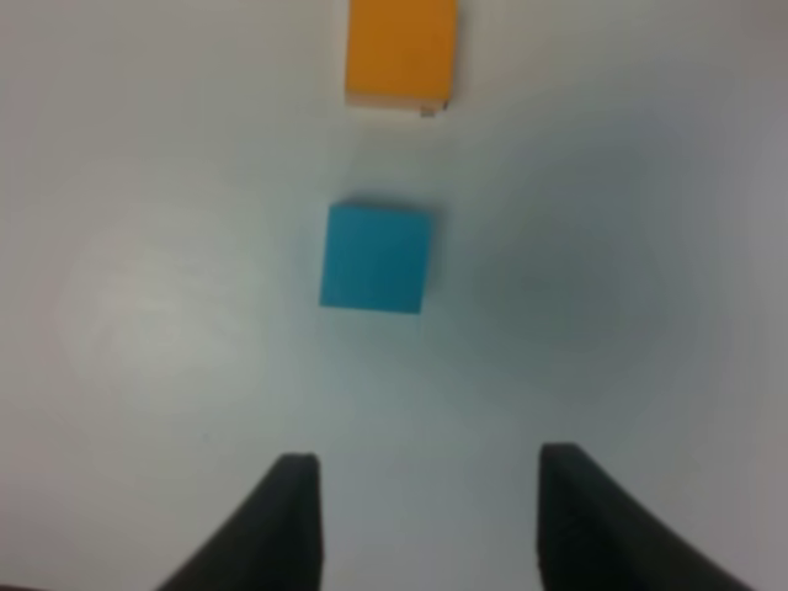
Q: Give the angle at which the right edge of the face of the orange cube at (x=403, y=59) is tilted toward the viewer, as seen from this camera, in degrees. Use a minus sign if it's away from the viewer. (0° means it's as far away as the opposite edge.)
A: -6
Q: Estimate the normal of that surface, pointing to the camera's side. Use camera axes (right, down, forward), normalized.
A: (0.09, 0.06, -0.99)
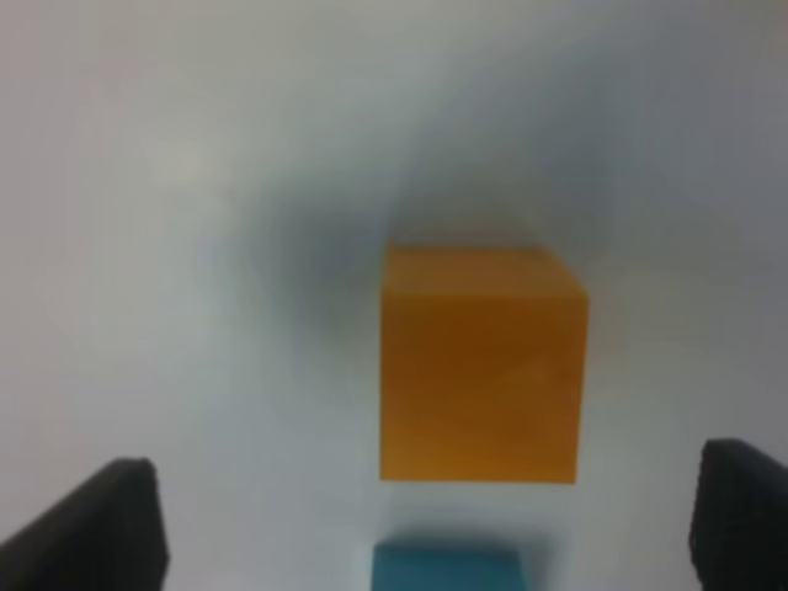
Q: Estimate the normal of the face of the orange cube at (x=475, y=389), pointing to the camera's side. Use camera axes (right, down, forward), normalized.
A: (0.03, 0.28, -0.96)
